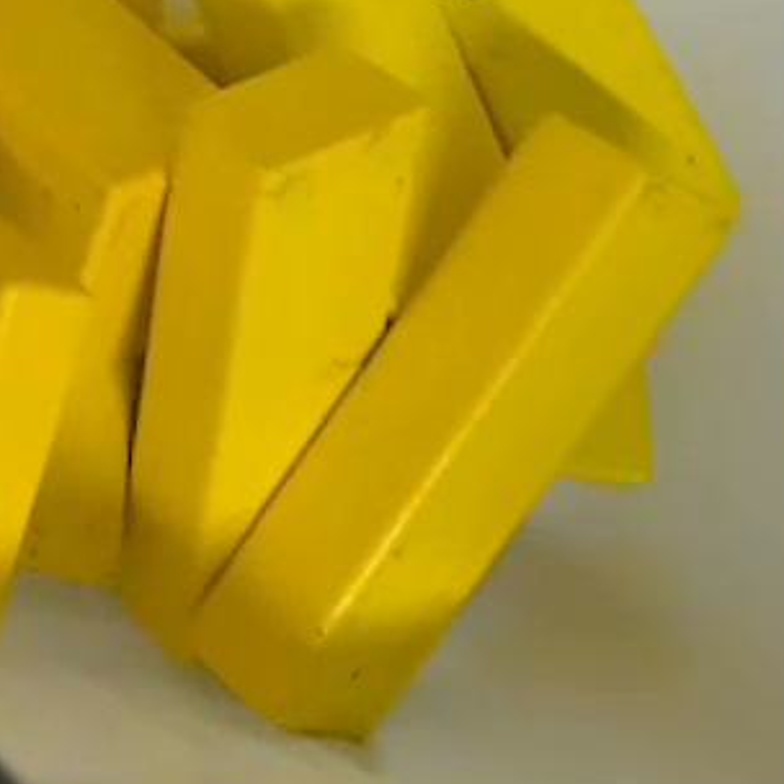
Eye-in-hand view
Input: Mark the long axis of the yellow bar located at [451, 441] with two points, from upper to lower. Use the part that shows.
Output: [639, 158] and [266, 719]
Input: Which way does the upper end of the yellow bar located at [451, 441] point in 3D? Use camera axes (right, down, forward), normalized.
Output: (0.55, -0.81, 0.20)
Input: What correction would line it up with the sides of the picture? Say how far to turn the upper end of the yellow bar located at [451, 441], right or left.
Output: Turn it left by 34 deg
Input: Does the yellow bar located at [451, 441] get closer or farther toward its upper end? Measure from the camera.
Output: Farther
